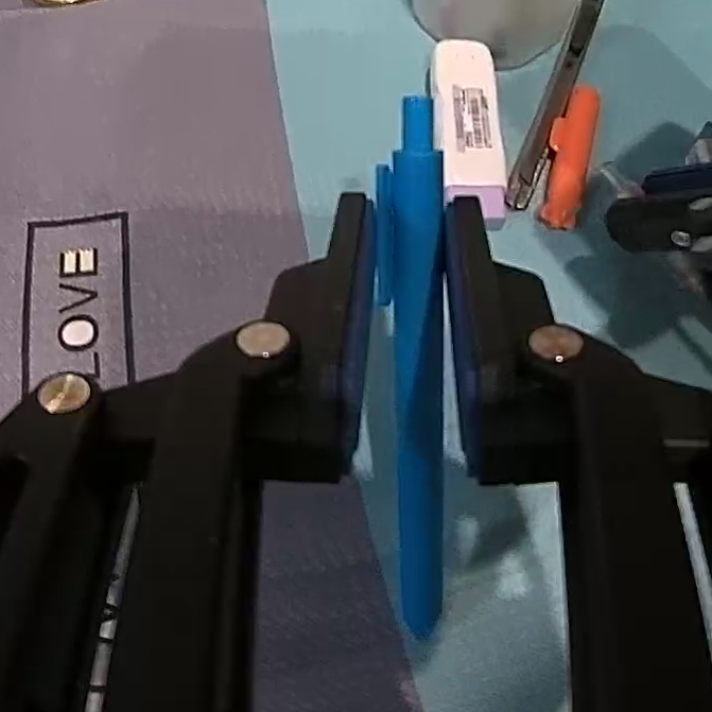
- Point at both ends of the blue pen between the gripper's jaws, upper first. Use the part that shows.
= (416,95) and (424,642)
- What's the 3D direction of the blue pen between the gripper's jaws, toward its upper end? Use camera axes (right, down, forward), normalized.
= x=0.01, y=-1.00, z=0.05
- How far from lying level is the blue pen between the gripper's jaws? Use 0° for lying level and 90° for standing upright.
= 15°
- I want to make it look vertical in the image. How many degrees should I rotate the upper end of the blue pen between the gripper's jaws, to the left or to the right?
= Turn it to the right by 1°
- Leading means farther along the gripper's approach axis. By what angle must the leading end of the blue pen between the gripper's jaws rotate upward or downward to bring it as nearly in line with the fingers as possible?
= Turn it downward by 45°
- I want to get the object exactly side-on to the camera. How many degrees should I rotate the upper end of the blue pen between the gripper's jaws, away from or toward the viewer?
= Turn it toward the viewer by 2°
